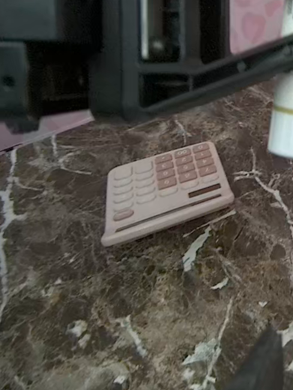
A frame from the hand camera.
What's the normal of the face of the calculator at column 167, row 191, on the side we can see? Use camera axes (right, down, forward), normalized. (-0.26, -0.79, -0.55)
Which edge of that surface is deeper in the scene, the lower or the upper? the upper edge
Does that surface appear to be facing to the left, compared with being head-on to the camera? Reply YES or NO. YES
